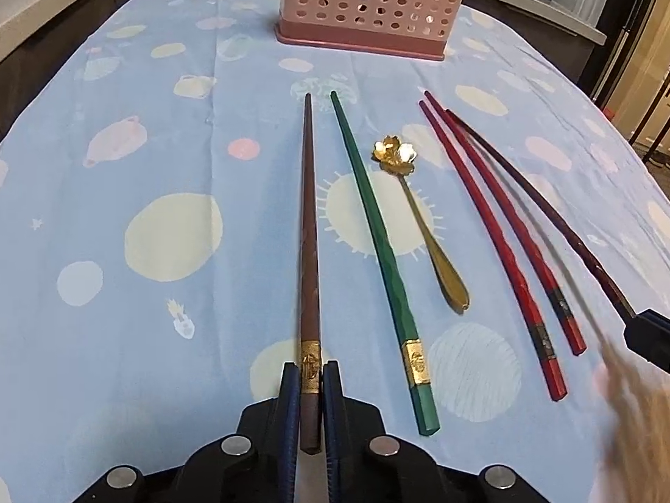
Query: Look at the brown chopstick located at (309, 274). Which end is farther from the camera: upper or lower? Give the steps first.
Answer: Ends: upper (308, 94); lower (310, 455)
Axis, lower to upper (right, down, forward): [-0.05, -0.76, 0.65]
Result: upper
